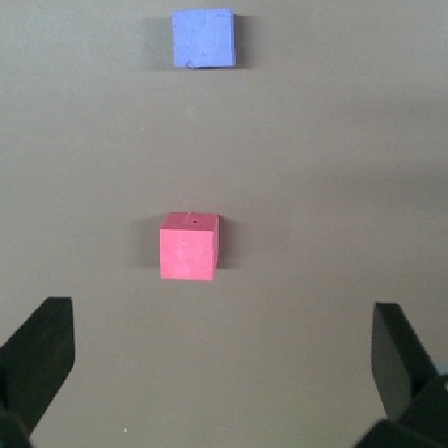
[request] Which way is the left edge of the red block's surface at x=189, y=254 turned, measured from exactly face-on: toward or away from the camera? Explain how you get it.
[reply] Normal (right, down, forward): (-0.10, 0.32, -0.94)
Result: away from the camera
